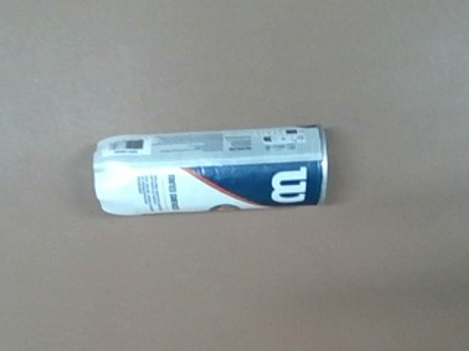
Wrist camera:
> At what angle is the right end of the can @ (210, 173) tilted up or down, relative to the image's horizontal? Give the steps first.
Ends: right (328, 166); left (92, 180)
Result: 4 deg up
